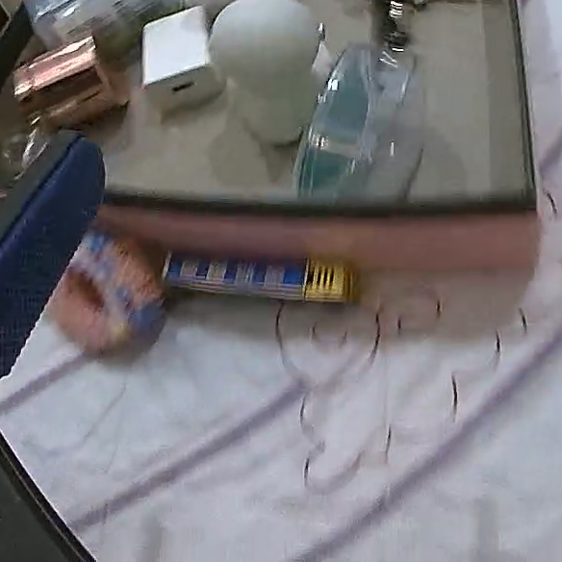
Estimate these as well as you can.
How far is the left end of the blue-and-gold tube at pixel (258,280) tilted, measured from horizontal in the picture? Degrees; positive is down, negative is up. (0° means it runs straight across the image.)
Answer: -5
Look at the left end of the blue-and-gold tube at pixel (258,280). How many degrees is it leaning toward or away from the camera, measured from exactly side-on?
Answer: 23 degrees away
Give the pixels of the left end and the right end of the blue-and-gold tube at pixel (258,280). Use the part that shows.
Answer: (162,269) and (355,285)
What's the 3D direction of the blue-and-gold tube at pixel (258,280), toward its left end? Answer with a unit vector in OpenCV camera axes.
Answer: x=-0.94, y=-0.05, z=0.34
